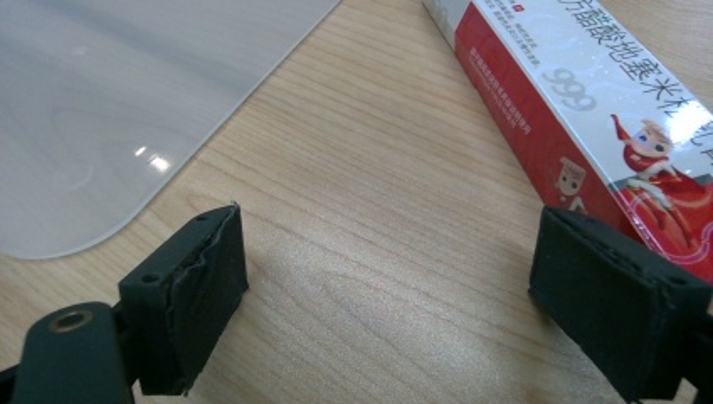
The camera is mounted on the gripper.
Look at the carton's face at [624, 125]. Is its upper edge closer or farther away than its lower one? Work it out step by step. Normal (right, down, forward): x=-0.05, y=-0.48, z=-0.87
Result: farther away
